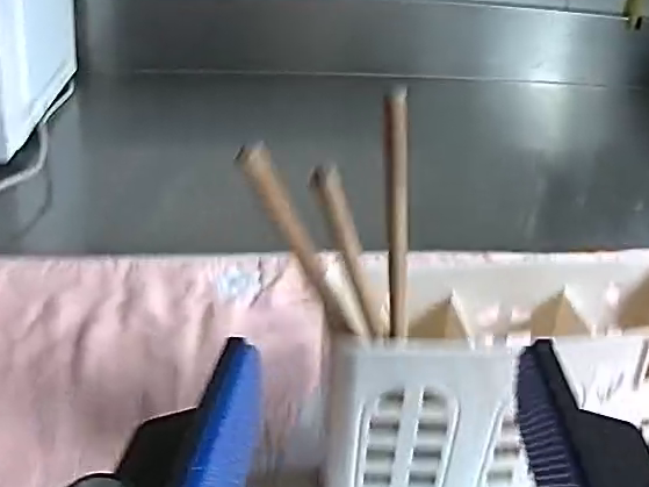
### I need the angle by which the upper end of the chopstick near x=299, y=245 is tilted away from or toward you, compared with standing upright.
11° toward me.

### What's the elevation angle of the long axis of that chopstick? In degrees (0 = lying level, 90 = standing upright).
64°.

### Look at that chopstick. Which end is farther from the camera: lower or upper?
The lower end.

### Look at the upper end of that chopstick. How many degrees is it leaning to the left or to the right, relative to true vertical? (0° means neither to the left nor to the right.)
25° to the left.

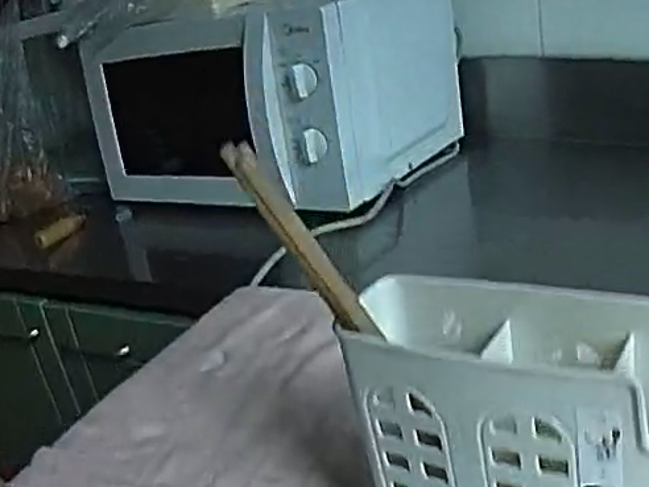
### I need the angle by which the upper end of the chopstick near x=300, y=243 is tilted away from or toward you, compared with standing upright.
22° away from me.

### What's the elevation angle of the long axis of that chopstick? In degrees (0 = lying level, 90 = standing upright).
58°.

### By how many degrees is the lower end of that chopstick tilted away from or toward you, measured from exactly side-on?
1° toward me.

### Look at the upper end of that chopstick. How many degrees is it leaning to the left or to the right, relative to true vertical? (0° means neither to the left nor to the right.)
26° to the left.

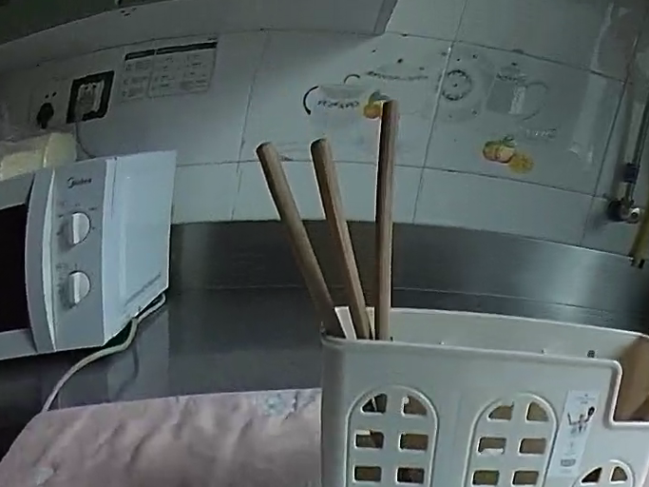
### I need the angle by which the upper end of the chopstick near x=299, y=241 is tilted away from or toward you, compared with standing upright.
7° toward me.

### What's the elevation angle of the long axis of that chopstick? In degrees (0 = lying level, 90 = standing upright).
64°.

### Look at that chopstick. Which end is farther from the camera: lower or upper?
The lower end.

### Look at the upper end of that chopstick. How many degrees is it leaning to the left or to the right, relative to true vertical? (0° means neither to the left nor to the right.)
25° to the left.

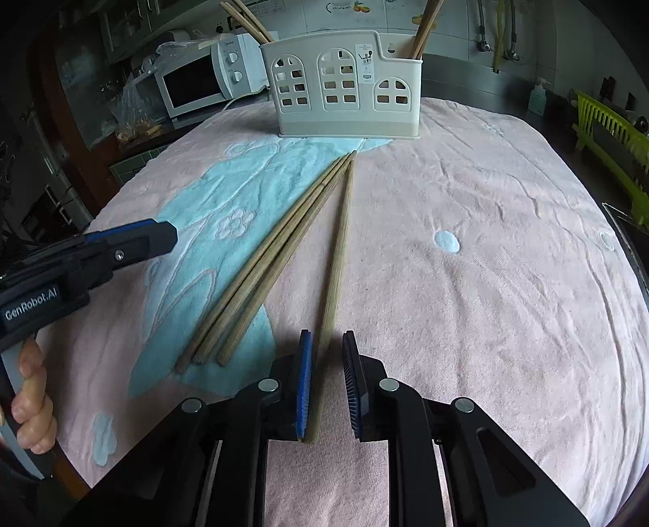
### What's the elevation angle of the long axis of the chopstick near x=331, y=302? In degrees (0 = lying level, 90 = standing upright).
1°.

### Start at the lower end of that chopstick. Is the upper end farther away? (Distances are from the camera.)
Yes.

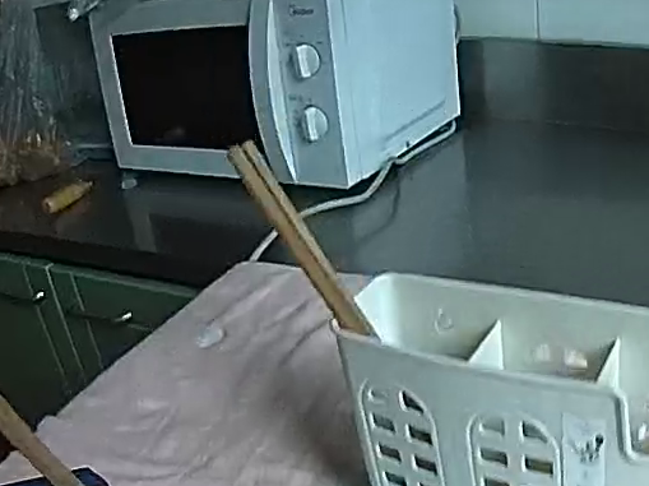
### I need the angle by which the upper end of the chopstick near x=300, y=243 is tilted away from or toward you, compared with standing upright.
15° away from me.

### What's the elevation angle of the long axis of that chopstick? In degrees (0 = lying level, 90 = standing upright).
63°.

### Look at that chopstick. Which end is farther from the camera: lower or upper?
The lower end.

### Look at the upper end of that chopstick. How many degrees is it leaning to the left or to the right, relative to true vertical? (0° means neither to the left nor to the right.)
23° to the left.

